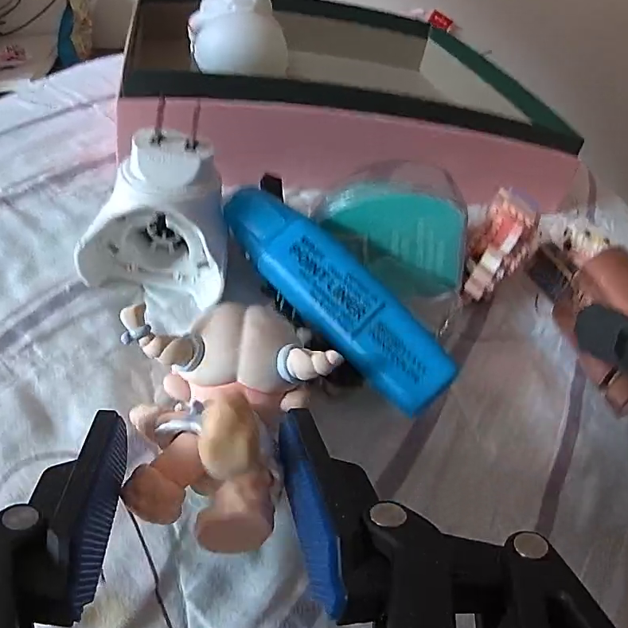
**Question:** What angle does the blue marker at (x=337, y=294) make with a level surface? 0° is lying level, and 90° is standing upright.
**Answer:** 2°

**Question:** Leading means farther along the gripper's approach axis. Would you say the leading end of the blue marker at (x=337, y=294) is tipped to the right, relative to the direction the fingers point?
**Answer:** no

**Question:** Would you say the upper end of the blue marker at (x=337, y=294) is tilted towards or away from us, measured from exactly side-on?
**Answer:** away from us

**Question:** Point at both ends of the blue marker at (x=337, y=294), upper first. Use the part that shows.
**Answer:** (x=234, y=194) and (x=434, y=399)

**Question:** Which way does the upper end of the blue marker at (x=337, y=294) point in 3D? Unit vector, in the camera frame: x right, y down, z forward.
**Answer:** x=-0.63, y=-0.68, z=0.37

